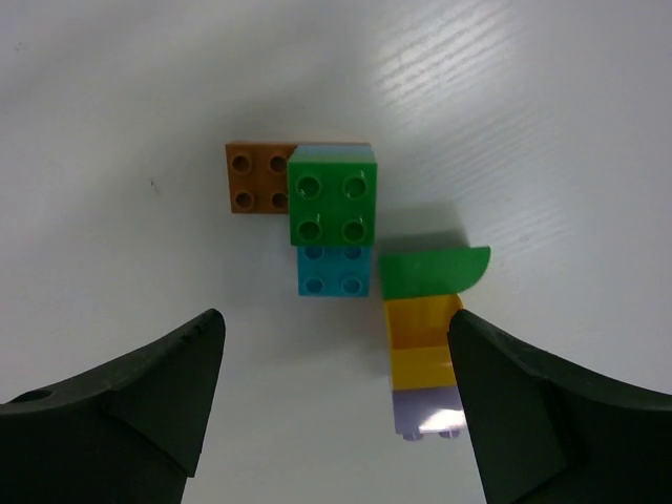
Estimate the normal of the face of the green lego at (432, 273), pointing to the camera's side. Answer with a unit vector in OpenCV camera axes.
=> (-0.20, 0.02, -0.98)
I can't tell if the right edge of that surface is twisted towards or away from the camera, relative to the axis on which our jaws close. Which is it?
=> towards
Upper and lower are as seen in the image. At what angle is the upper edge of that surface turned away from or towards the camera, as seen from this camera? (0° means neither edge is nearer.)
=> towards by 4°
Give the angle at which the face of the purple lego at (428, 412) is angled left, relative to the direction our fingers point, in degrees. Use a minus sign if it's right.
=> 4
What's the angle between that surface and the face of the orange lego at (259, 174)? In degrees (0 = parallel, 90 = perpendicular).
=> 6°
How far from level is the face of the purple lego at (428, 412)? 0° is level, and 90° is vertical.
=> 3°
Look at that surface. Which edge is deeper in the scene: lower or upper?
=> lower
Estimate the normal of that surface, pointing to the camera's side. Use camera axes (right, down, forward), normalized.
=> (-0.06, 0.38, -0.92)
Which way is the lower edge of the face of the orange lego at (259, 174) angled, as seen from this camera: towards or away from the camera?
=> away
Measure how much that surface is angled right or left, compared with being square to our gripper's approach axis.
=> right by 2°
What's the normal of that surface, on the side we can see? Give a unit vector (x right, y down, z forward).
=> (0.03, 0.35, -0.94)
